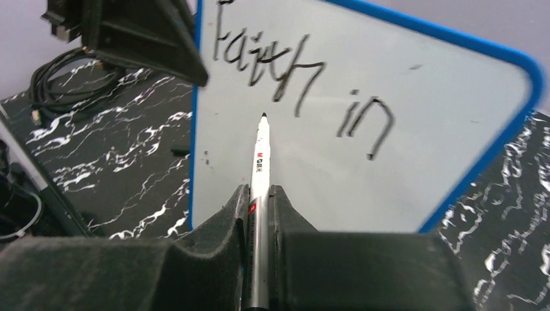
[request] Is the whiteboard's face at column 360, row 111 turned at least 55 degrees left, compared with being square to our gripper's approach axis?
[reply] no
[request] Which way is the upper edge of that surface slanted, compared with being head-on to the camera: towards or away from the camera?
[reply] towards
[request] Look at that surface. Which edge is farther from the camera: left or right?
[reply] left
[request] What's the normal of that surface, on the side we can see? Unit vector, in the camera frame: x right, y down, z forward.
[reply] x=-0.53, y=0.46, z=-0.71
